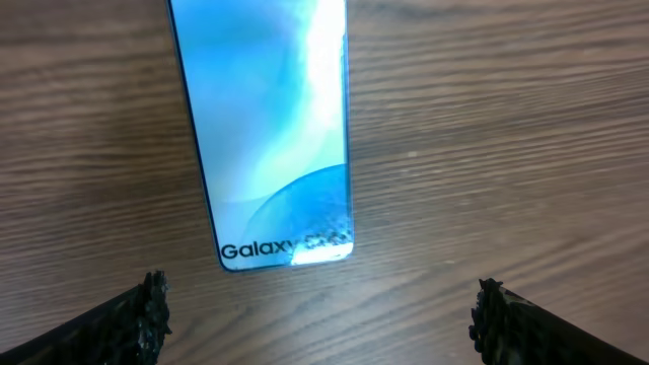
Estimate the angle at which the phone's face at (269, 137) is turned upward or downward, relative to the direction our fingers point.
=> 7° up.
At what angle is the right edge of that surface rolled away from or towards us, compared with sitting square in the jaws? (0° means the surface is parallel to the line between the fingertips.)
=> 8° away.
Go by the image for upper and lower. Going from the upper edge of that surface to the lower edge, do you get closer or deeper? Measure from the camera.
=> Deeper.
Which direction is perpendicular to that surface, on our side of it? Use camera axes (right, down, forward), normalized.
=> [0.14, 0.32, -0.94]
